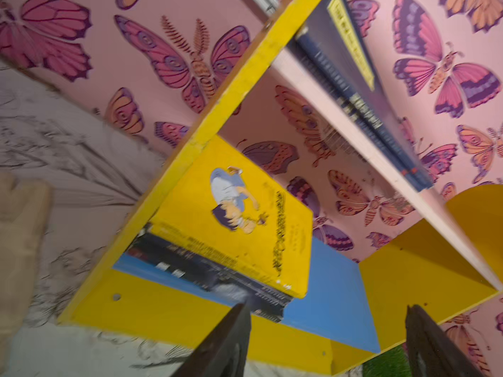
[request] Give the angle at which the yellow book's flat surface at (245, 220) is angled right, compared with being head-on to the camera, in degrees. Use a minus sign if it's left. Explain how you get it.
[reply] Normal (right, down, forward): x=0.59, y=-0.46, z=-0.67
Result: 38
